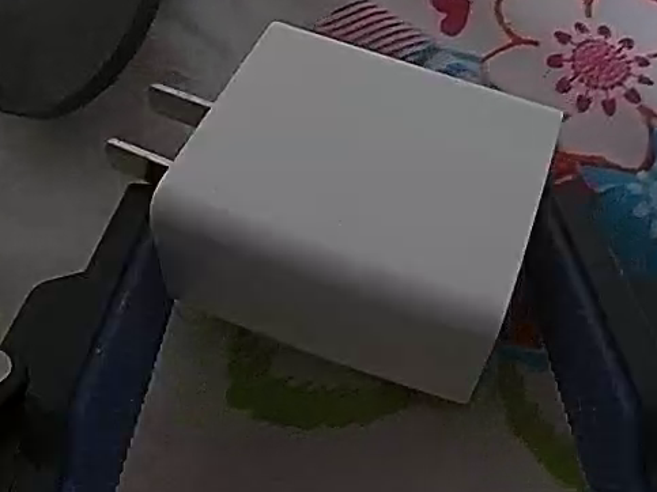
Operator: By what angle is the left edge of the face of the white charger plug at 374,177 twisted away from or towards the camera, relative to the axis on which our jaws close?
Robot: towards by 2°
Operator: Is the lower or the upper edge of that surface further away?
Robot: upper
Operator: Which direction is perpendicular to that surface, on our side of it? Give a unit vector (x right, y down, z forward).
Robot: (0.02, -0.51, -0.86)
